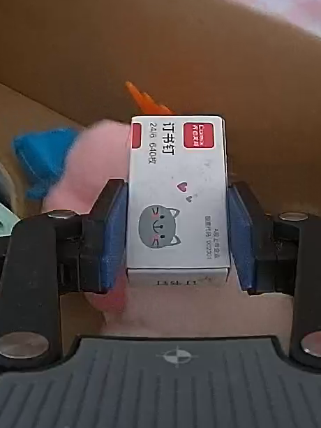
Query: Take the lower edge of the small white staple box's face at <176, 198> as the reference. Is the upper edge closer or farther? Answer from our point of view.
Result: Farther.
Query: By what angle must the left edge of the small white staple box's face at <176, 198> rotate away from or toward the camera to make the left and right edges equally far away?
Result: Turn it 4 deg toward the camera.
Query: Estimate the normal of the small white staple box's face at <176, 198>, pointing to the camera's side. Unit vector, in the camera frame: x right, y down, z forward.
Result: (-0.09, -0.44, -0.89)
